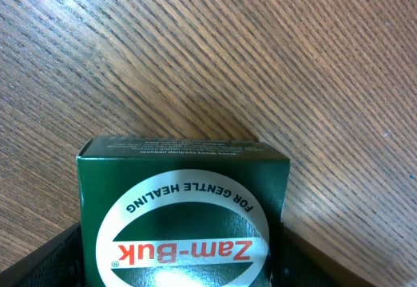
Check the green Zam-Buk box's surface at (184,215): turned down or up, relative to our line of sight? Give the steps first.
Normal (right, down, forward): (0.23, 0.23, -0.94)
Result: Down

